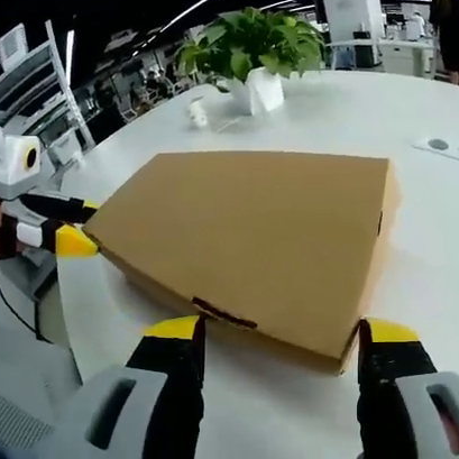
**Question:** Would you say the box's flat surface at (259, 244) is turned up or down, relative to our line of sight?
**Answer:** up

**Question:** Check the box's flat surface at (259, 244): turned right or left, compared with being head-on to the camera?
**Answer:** left

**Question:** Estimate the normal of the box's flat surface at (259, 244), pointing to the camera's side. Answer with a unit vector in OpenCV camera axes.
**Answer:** x=-0.34, y=-0.67, z=-0.65

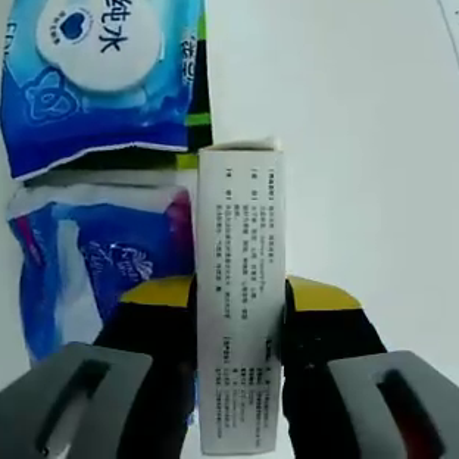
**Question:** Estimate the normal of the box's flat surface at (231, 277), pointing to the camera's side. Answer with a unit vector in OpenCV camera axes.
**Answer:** x=-0.01, y=0.03, z=-1.00

